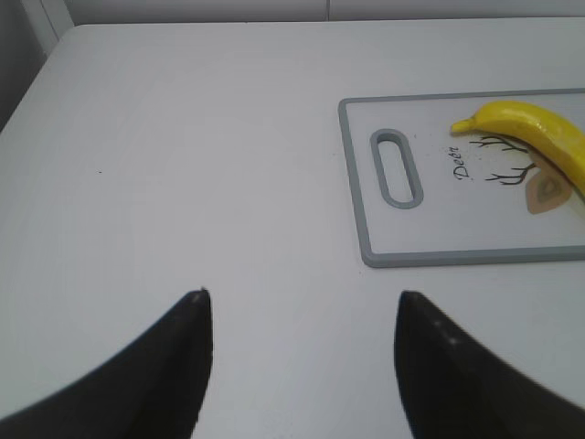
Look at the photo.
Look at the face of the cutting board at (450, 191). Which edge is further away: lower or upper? Upper.
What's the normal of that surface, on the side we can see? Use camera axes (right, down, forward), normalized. (-0.03, -0.61, -0.79)
